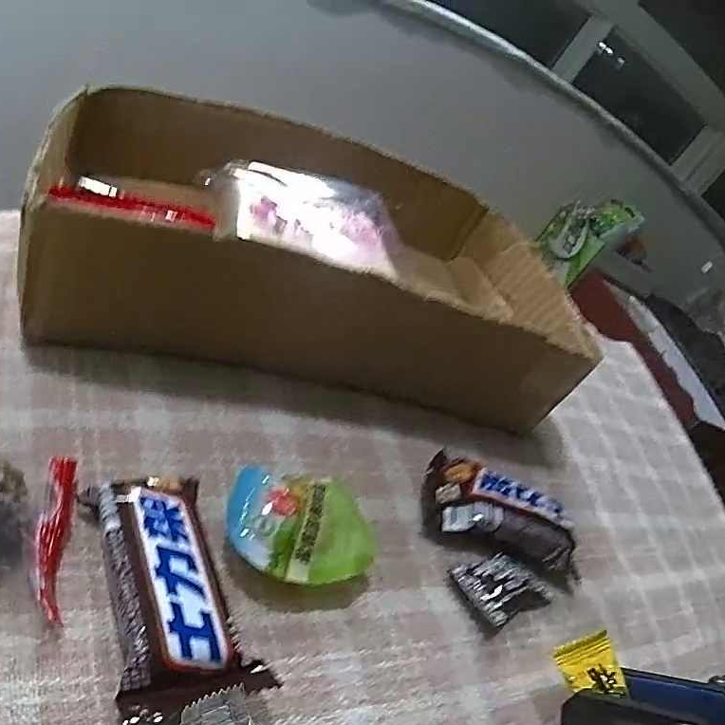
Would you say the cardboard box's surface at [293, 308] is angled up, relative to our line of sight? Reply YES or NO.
NO
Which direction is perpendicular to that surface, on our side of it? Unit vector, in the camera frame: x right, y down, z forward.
[0.15, 0.74, -0.66]
